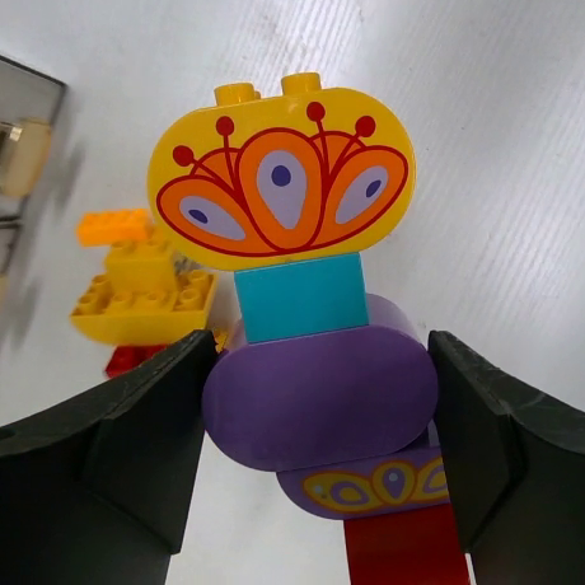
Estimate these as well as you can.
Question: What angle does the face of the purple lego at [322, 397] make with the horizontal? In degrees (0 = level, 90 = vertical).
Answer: 4°

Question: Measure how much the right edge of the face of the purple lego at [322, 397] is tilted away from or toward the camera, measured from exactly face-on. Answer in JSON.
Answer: {"direction": "none", "degrees": 0}

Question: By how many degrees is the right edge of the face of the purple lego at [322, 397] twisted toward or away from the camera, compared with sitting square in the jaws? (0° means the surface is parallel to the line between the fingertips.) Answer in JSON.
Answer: {"direction": "away", "degrees": 2}

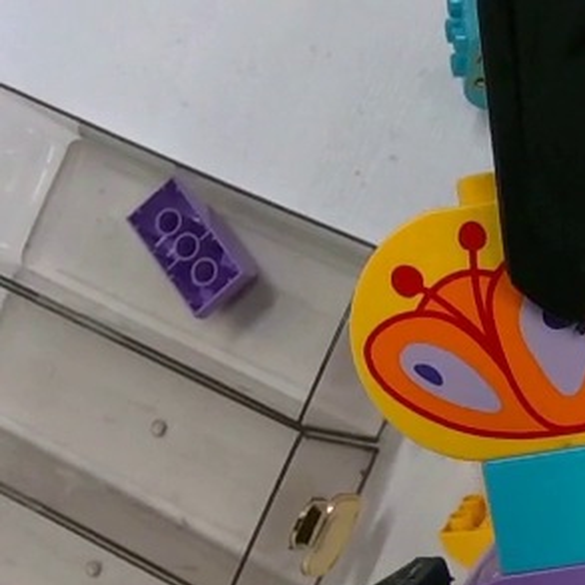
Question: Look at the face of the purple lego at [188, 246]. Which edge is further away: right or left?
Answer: the left edge

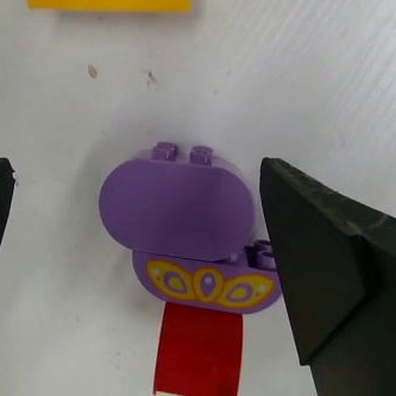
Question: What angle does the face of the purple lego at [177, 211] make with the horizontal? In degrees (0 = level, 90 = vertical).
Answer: 8°

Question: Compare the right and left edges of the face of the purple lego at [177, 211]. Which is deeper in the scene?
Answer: the left edge

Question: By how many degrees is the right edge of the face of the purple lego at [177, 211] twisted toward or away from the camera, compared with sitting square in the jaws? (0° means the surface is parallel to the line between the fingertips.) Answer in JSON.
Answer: {"direction": "toward", "degrees": 12}

